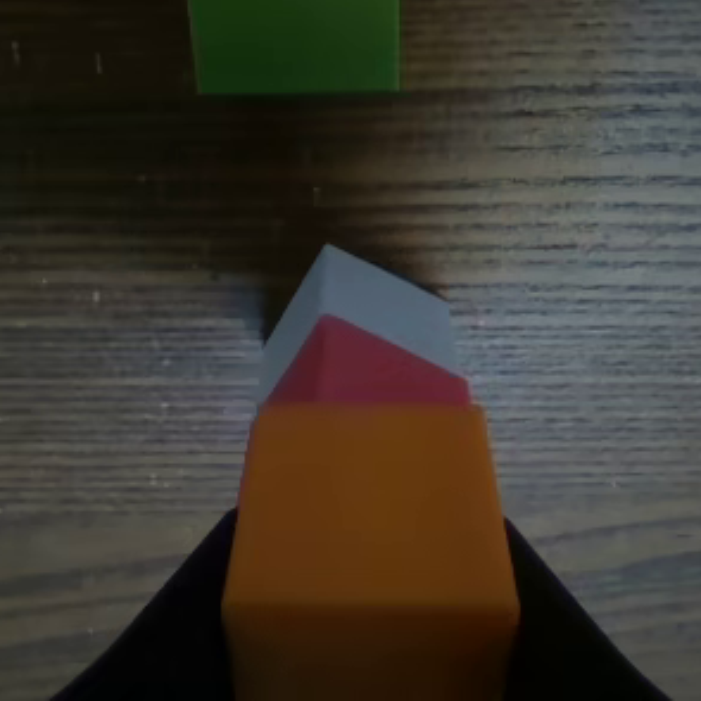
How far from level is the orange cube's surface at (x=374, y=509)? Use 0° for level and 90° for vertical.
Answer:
76 degrees
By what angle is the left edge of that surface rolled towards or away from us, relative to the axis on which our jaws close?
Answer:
3 degrees towards
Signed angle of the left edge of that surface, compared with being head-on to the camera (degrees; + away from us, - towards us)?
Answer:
-5
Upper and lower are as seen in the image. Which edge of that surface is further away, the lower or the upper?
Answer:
upper
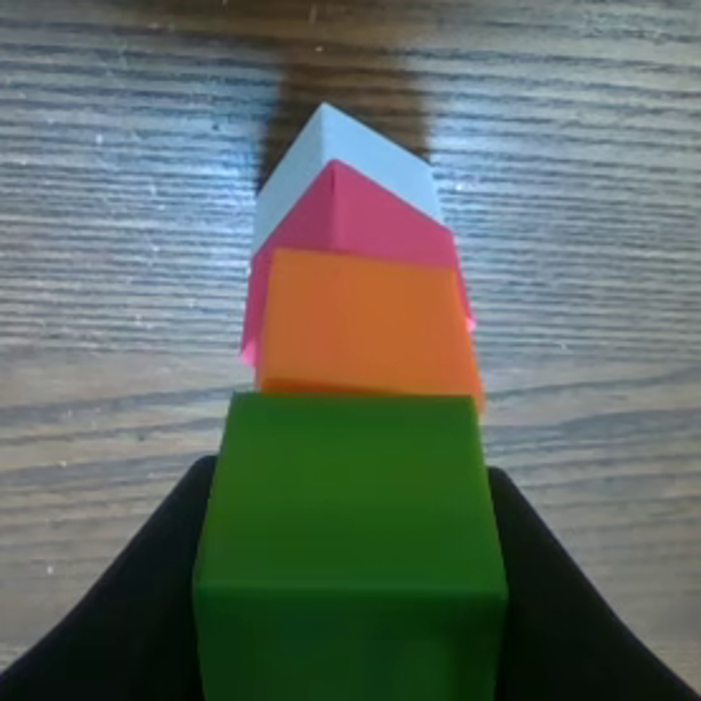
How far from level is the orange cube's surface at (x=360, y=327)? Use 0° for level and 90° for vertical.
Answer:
87 degrees
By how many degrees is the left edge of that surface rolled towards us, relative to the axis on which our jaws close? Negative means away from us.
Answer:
12
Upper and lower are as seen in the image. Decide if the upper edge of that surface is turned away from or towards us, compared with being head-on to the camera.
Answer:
away
